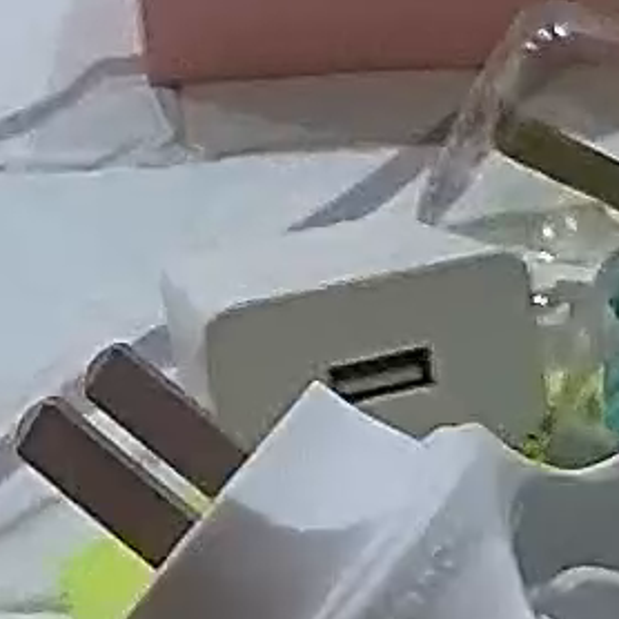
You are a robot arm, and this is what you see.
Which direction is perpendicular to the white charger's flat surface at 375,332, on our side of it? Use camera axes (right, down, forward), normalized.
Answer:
x=0.02, y=0.04, z=-1.00
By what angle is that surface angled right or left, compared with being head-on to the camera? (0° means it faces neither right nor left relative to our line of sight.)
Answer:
Right by 4°.
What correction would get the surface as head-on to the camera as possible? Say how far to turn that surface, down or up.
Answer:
Turn it up by 3°.
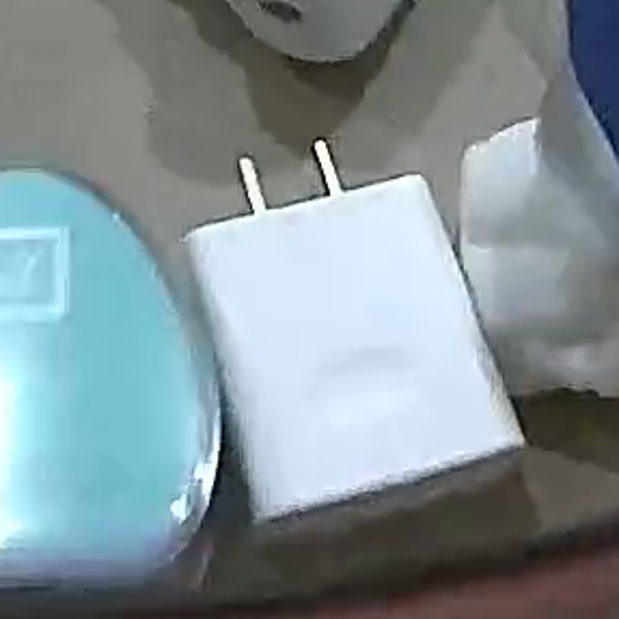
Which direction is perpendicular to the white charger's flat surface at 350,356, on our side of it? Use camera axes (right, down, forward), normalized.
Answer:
x=0.05, y=-0.39, z=-0.92
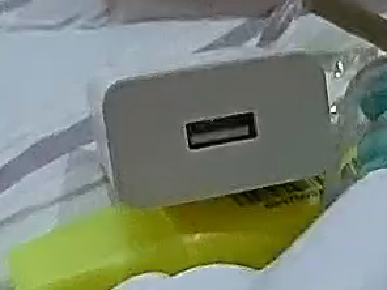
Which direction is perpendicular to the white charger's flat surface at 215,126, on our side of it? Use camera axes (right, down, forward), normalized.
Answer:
x=0.01, y=0.03, z=-1.00
